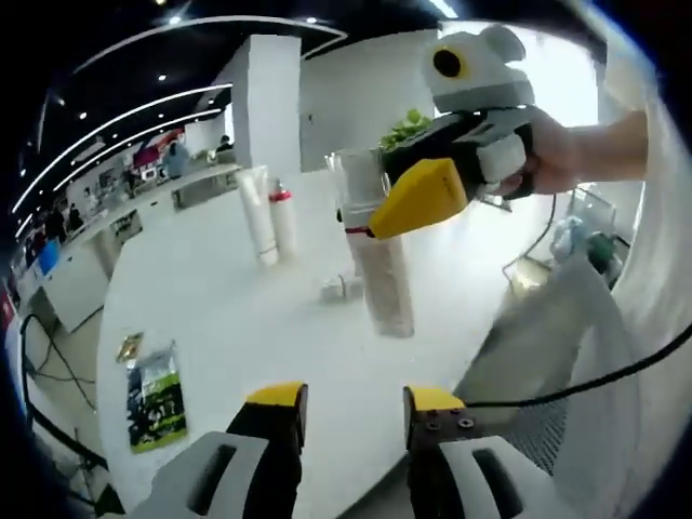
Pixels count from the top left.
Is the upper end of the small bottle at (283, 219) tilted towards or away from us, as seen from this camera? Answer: towards
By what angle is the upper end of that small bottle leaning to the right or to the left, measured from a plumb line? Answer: left by 1 degree
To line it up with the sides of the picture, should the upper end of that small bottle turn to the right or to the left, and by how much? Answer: turn it right by 9 degrees
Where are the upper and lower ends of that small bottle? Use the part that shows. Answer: (277, 179) and (290, 259)
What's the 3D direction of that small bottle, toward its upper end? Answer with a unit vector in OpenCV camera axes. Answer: [-0.05, -0.87, -0.49]
